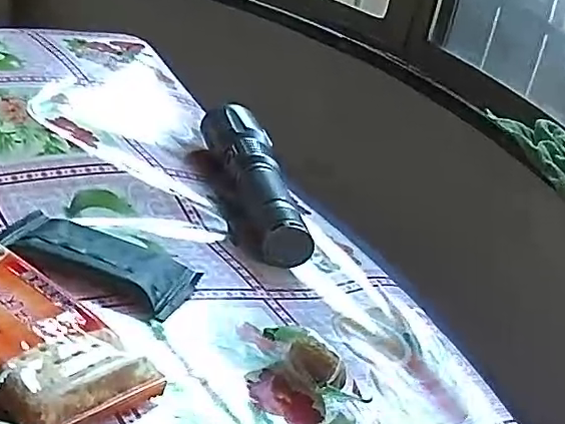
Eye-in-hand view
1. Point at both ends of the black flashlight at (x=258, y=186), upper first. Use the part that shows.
(x=219, y=107) and (x=291, y=267)
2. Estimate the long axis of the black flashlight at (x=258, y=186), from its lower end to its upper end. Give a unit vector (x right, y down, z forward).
(-0.24, -0.63, 0.74)
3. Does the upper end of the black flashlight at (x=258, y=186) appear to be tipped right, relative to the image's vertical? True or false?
False
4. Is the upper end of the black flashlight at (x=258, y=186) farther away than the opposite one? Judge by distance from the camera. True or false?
True
